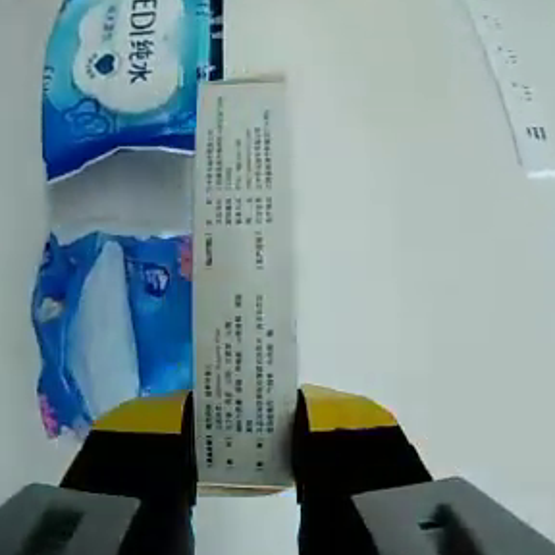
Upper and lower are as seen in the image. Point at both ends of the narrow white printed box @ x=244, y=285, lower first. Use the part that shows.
x=251, y=488 and x=238, y=80
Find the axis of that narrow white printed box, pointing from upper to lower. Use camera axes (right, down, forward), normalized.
(0.04, 1.00, -0.09)
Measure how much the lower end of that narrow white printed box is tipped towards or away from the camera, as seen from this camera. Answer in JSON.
{"direction": "towards", "degrees": 5}
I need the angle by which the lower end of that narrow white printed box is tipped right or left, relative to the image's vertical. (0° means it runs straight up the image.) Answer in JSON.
{"direction": "right", "degrees": 2}
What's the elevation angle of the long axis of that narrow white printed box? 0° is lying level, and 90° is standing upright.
1 degree
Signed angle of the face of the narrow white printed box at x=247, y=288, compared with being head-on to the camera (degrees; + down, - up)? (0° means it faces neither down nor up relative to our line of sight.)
-4
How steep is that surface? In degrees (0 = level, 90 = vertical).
6 degrees
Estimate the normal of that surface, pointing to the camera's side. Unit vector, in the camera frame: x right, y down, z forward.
(0.03, -0.09, -1.00)
